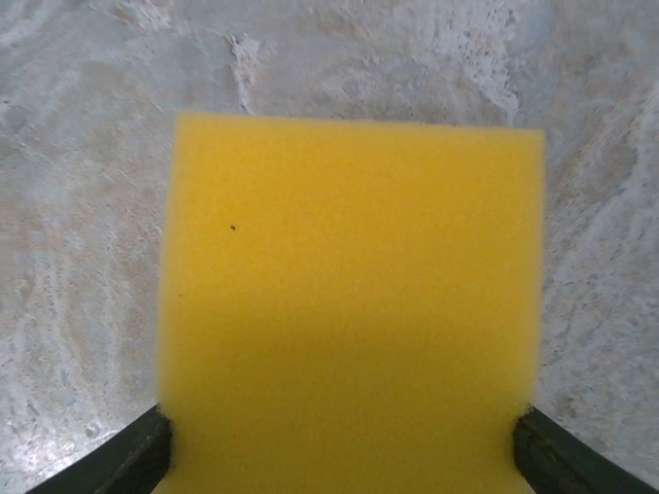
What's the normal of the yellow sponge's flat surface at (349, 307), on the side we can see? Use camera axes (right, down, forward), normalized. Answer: x=-0.02, y=-0.03, z=-1.00
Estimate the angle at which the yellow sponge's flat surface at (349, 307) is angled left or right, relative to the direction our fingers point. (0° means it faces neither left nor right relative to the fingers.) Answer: 0°
